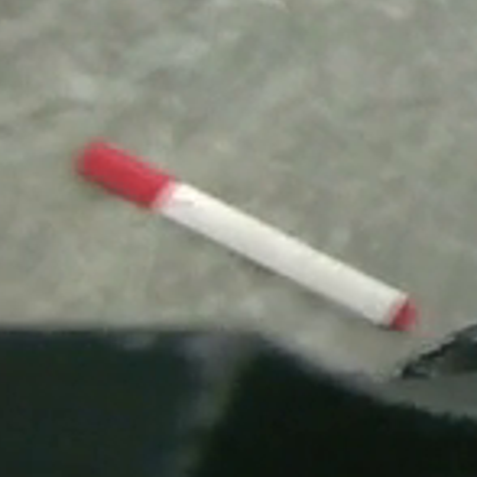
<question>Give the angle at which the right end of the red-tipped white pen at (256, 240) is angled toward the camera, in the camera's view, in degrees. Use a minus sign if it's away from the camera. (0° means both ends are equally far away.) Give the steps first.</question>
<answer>Ends: right (416, 321); left (80, 153)
Axis, left to right (right, down, forward): [0.85, 0.51, -0.11]
Result: 6</answer>
